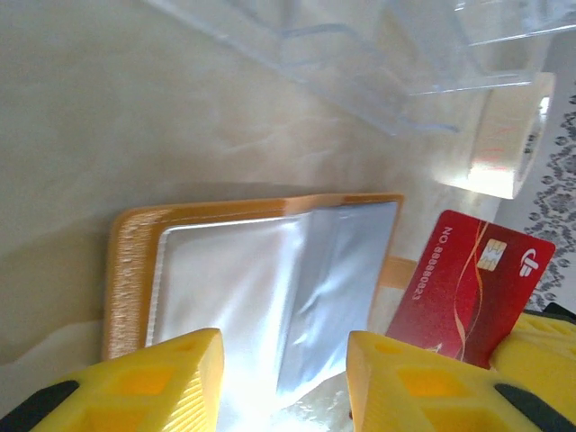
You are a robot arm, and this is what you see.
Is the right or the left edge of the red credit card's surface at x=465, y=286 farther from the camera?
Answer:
right
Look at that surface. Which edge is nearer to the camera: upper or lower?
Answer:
upper
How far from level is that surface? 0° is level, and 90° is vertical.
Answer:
40°
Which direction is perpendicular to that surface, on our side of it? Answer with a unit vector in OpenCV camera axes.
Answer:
(0.17, 0.28, -0.94)
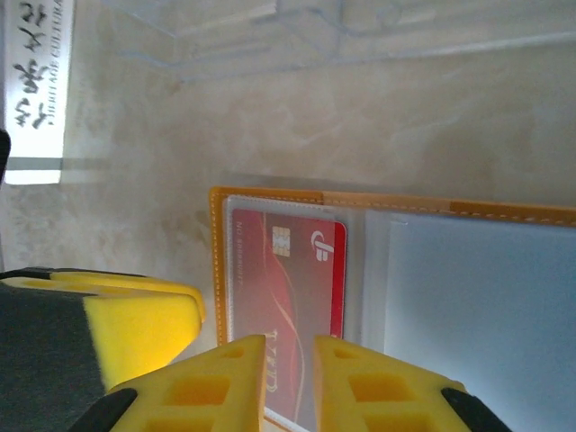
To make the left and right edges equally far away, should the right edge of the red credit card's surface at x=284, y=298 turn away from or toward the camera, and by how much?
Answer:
turn it 43° away from the camera
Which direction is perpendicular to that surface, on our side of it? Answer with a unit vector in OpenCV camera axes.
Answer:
(-0.66, 0.09, -0.75)
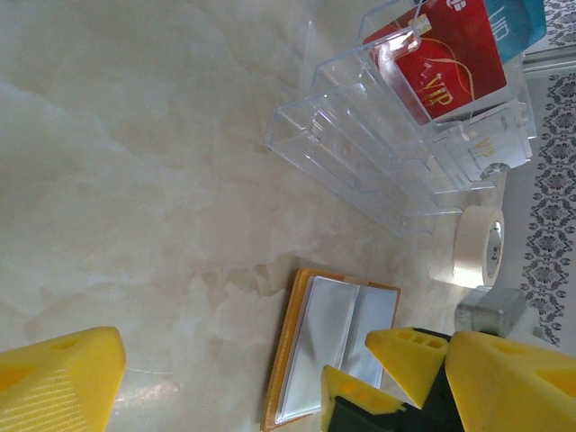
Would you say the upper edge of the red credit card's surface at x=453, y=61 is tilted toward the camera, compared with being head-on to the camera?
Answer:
yes
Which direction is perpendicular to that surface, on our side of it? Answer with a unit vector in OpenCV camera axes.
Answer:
(0.10, 0.87, -0.48)
